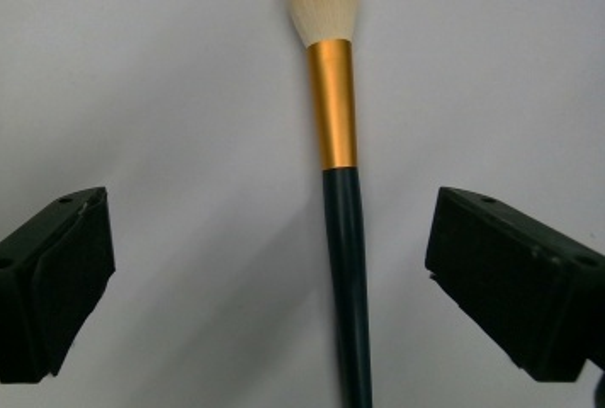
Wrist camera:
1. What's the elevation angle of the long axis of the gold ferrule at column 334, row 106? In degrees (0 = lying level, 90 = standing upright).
1 deg
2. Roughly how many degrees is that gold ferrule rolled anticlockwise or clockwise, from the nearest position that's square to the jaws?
Anticlockwise by 5 deg
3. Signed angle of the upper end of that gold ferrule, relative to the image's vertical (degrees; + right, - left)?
-6
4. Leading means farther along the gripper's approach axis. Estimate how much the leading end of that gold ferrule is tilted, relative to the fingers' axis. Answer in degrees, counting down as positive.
-69
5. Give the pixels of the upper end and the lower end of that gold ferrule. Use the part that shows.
column 327, row 40 and column 340, row 167
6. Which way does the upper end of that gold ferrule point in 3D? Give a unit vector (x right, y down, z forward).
[-0.09, -1.00, 0.04]
